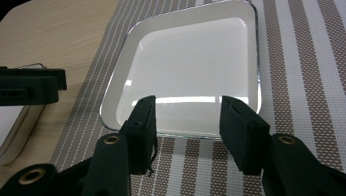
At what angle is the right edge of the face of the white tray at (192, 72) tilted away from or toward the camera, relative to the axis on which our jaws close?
22° toward
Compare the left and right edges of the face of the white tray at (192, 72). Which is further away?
left
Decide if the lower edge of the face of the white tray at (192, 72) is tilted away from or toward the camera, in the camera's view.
toward
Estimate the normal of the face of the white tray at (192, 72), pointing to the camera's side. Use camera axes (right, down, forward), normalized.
x=-0.36, y=-0.45, z=-0.82
